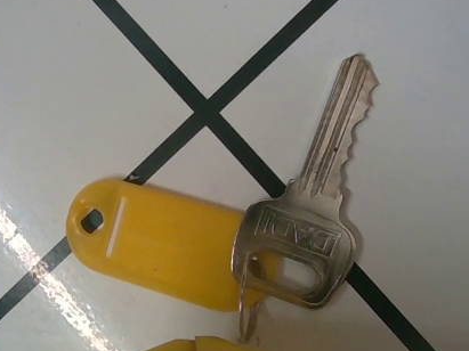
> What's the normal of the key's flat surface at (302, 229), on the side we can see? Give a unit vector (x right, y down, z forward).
x=-0.02, y=-0.05, z=-1.00
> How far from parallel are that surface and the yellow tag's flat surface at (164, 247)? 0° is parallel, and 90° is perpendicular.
6 degrees
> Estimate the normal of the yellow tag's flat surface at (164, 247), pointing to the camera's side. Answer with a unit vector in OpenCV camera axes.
x=-0.11, y=0.01, z=-0.99
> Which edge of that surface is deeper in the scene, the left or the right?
the left edge
